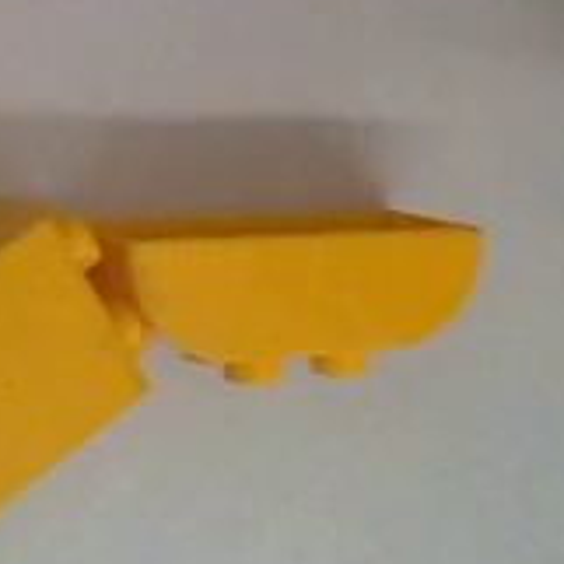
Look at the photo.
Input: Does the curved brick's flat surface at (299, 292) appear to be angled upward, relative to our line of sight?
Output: nope
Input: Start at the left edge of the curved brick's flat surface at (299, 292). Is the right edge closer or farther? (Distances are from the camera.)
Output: farther
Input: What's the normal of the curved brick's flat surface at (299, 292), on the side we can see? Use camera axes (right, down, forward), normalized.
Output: x=0.45, y=0.17, z=-0.88
